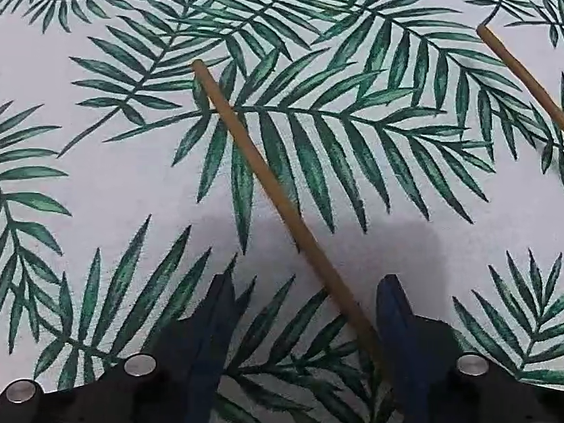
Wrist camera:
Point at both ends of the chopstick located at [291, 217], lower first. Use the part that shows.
[391, 371] and [194, 60]
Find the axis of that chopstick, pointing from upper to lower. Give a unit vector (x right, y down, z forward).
(0.49, 0.79, -0.37)
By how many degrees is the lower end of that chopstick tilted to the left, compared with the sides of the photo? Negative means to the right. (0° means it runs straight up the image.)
-32
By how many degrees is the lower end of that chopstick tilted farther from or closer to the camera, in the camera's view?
25° closer
